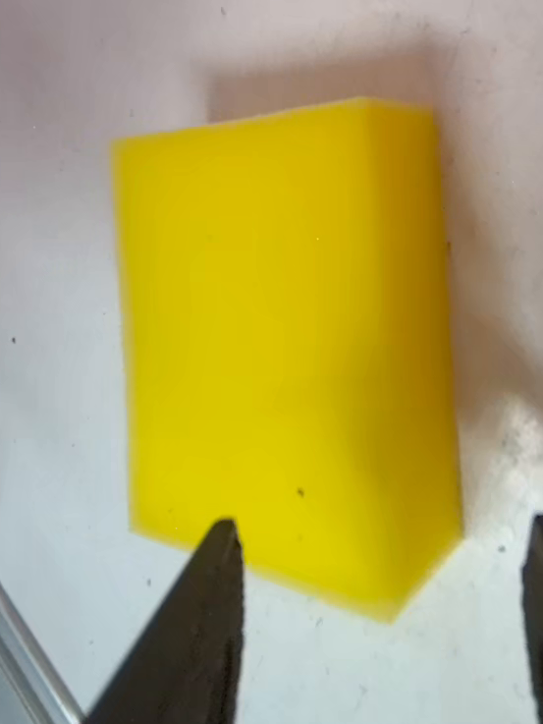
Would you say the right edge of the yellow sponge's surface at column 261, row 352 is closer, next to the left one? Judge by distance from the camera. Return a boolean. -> true
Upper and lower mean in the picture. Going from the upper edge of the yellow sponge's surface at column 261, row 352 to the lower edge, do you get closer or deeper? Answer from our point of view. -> deeper
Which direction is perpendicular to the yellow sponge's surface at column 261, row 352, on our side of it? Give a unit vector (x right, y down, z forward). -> [-0.64, 0.21, -0.74]
